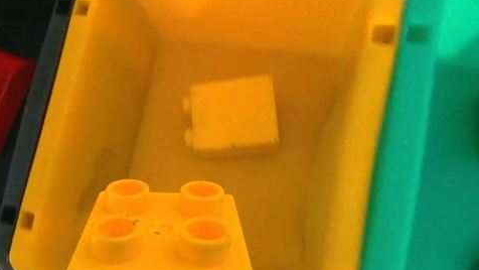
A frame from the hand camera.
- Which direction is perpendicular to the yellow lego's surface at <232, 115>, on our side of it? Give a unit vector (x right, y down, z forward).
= [-0.06, -0.19, -0.98]
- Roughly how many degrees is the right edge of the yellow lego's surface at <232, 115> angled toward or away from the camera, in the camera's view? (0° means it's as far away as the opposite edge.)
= 4 deg toward
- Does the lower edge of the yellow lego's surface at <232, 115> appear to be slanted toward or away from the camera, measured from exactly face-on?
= toward
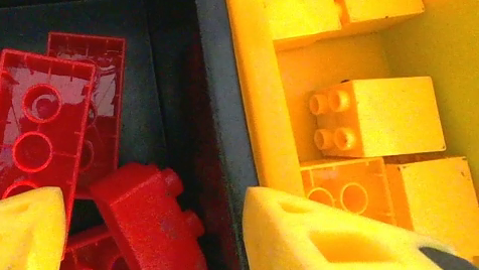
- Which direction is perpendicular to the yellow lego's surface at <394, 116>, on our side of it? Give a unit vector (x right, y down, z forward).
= [0.36, -0.04, -0.93]
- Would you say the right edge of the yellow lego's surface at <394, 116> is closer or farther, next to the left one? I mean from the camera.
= farther
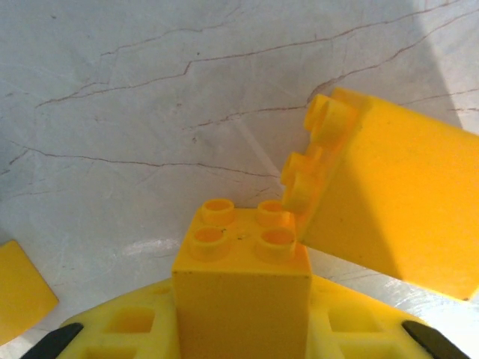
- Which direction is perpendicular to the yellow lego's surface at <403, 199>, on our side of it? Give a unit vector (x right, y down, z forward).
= [-0.12, 0.32, -0.94]
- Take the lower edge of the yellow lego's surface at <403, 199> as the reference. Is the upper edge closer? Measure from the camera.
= yep
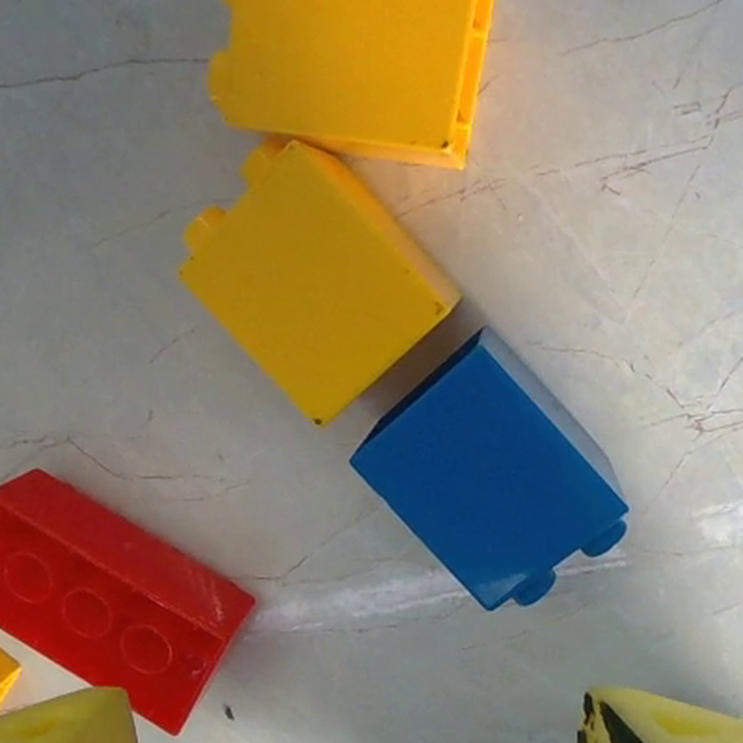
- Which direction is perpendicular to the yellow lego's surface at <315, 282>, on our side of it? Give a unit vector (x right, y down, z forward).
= [-0.18, 0.16, -0.97]
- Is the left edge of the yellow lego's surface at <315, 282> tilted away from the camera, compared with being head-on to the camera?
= yep
